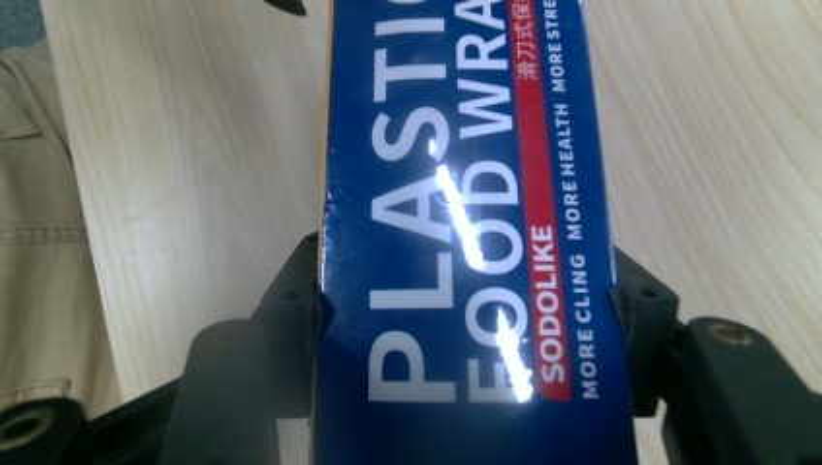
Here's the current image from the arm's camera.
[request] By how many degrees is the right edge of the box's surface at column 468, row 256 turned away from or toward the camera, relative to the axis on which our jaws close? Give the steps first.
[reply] Normal (right, down, forward): (-0.04, -0.21, -0.98)
Line between the fingertips: (1.00, 0.01, 0.01)
Result: 3° toward
